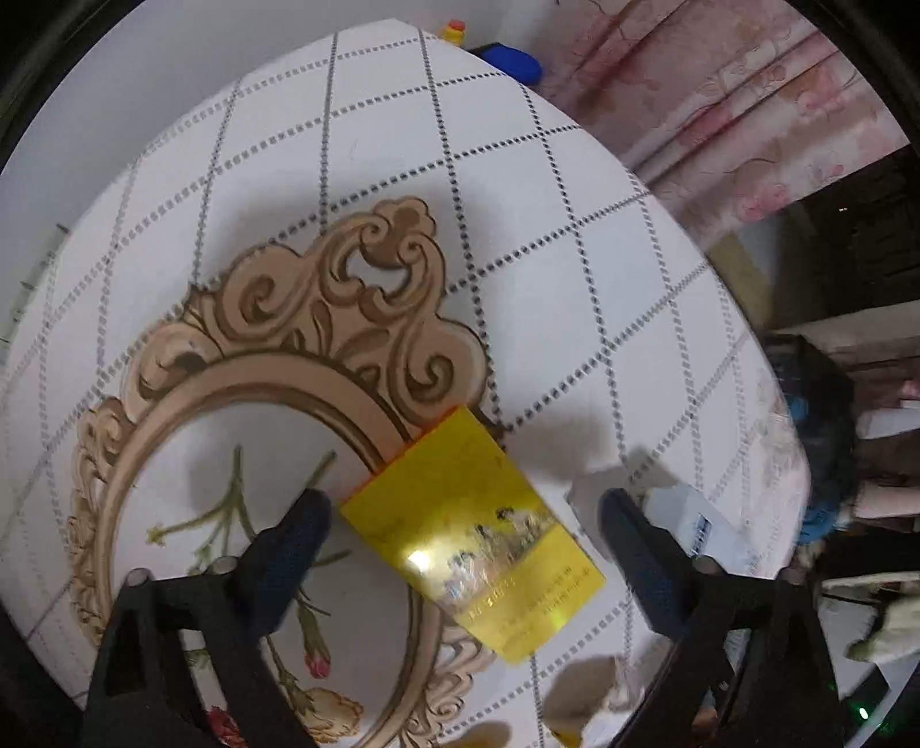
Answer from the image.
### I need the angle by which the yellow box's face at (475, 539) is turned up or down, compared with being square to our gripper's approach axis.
Up by 24 degrees

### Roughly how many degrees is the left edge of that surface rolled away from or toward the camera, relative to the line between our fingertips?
Toward the camera by 11 degrees

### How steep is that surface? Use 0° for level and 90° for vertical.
5 degrees

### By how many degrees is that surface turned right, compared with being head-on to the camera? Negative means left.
14

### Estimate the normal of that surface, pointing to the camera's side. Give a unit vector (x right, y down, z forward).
[0.20, -0.19, -0.96]

